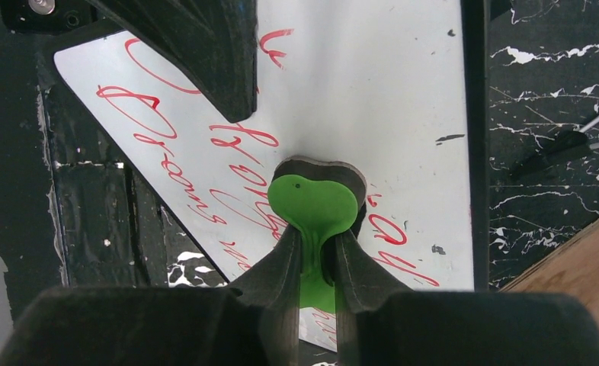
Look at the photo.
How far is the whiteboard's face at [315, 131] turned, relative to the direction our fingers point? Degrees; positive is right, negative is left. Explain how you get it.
Normal (right, down, forward): (-0.45, 0.67, -0.59)
Fingers: (0.03, -0.76, 0.65)
Result: -25

